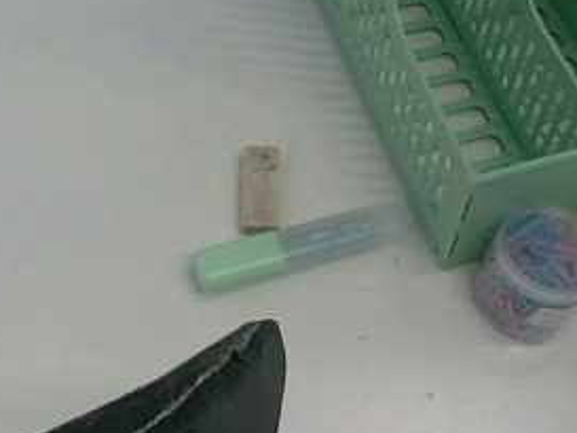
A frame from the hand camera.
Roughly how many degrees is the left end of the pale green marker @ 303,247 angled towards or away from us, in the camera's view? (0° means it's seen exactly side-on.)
Towards by 16 deg.
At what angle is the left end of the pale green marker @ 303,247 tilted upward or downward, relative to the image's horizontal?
Down by 15 deg.
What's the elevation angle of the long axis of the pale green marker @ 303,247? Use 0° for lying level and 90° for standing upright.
5 deg.
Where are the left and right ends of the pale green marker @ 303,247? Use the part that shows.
193,276 and 409,218
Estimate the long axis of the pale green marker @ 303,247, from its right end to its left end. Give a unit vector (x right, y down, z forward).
[-0.93, 0.24, -0.26]
